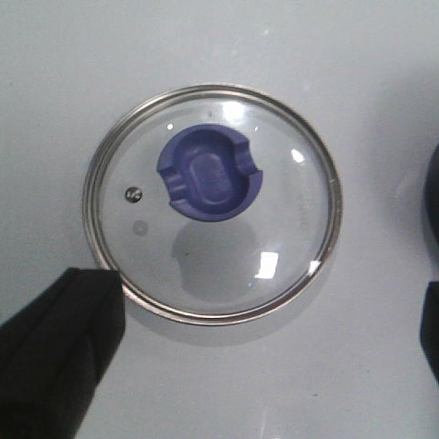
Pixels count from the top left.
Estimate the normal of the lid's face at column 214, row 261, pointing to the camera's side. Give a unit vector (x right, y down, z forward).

(-0.05, -0.28, -0.96)

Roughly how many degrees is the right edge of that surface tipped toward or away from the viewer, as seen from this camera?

Toward the viewer by 3°

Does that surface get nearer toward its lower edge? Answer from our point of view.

Yes

